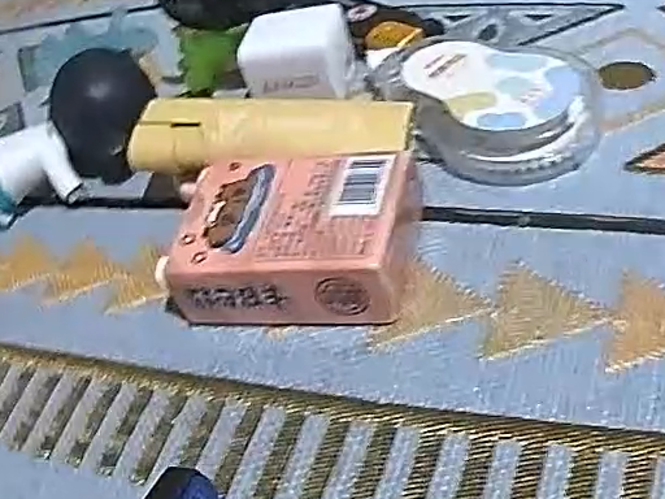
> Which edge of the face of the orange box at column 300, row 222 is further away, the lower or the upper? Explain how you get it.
Normal (right, down, forward): x=-0.28, y=-0.67, z=-0.68
Result: Upper
